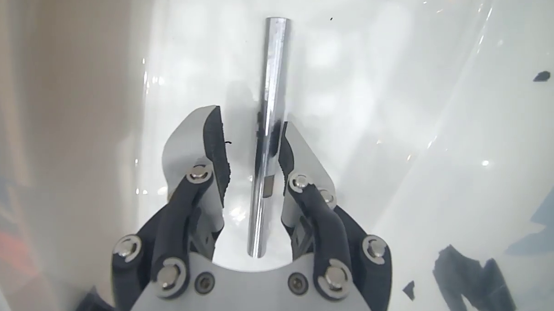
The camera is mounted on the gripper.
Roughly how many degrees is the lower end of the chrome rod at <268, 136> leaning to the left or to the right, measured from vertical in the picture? 6° left.
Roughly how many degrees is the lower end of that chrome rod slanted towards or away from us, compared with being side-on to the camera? 20° away.
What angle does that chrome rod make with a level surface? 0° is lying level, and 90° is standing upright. 5°.
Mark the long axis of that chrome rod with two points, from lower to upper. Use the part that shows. <255, 258> and <280, 17>
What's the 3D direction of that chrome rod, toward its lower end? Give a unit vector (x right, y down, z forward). (-0.12, 0.93, 0.34)
